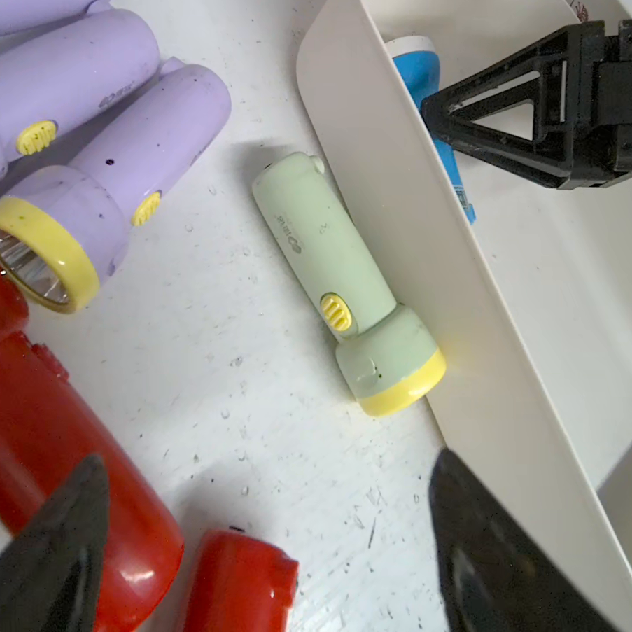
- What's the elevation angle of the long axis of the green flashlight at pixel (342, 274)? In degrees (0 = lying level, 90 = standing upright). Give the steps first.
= Ends: upper (277, 161); lower (414, 401)
Axis, lower to upper (right, down, forward): x=-0.51, y=-0.86, z=-0.03
Up: x=0.55, y=-0.22, z=-0.80
Result: 4°
